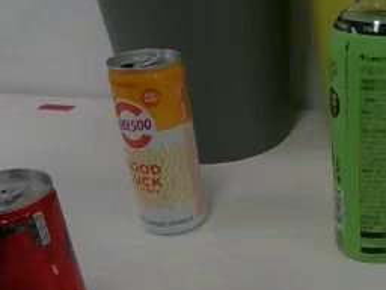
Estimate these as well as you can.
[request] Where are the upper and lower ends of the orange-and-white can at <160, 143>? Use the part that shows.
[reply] <145, 48> and <174, 234>
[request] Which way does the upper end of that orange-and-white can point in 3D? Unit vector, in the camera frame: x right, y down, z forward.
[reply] (-0.10, -0.93, -0.36)
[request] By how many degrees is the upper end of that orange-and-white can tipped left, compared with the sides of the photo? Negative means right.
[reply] 9
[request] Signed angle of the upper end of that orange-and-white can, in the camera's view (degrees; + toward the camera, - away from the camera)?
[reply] 21
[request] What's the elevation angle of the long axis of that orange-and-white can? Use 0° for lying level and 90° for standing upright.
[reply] 88 degrees.
